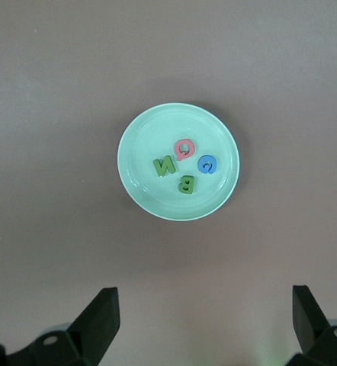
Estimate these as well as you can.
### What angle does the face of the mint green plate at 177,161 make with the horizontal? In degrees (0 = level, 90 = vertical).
1 degree

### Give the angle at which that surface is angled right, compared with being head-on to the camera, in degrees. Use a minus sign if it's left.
-9

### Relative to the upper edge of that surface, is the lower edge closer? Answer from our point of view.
no

